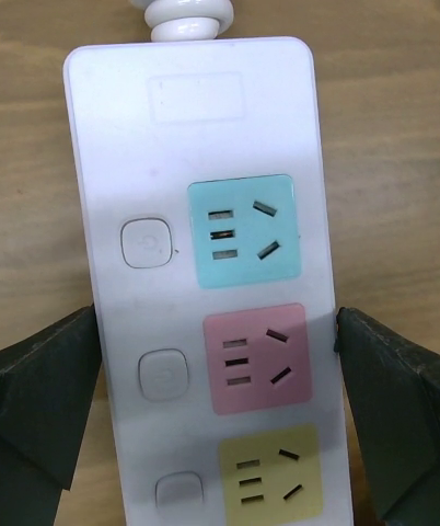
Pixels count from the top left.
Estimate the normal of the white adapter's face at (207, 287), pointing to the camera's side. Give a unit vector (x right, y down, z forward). (0.10, 0.05, -0.99)
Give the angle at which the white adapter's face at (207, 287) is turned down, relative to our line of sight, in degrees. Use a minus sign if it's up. 6
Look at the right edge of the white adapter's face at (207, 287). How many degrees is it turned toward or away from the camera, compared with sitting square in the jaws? 9° away.
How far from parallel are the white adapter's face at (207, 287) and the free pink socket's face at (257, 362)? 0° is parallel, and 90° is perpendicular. 0°.
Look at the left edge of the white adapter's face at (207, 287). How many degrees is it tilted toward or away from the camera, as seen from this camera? 4° toward.
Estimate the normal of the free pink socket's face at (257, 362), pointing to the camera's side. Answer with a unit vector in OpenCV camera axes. (0.11, 0.05, -0.99)
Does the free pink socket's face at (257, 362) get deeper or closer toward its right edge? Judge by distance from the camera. Deeper.
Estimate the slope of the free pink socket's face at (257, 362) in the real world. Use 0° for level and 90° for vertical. 1°.
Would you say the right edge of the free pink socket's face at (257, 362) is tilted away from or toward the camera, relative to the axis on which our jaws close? Away.
